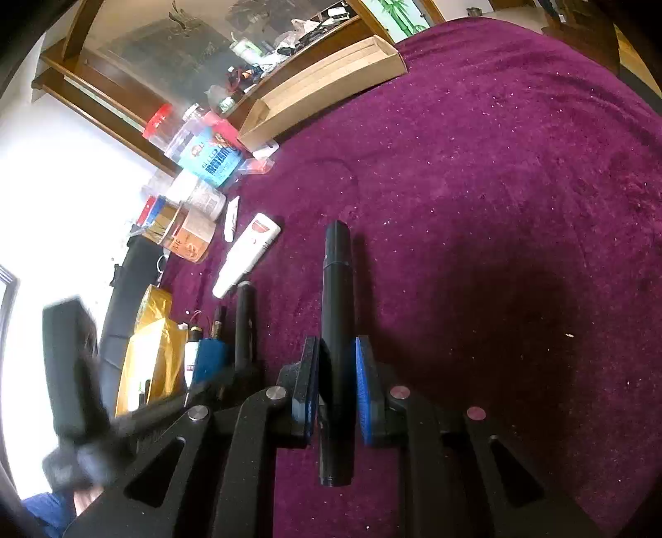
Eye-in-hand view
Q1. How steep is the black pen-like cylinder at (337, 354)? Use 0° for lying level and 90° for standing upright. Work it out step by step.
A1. Ends: upper (337, 220); lower (337, 485)
Axis, lower to upper (right, down, forward): x=0.01, y=-0.81, z=0.58
Up: x=-0.60, y=-0.44, z=-0.67
Result: 3°.

